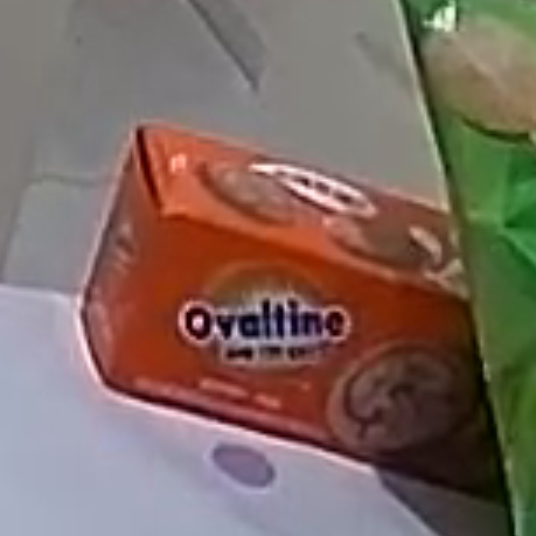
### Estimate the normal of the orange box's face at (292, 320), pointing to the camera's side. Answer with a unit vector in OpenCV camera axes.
x=0.14, y=0.50, z=-0.85

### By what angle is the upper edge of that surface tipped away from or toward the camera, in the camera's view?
toward by 32°

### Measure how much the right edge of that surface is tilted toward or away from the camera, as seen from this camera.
away by 10°

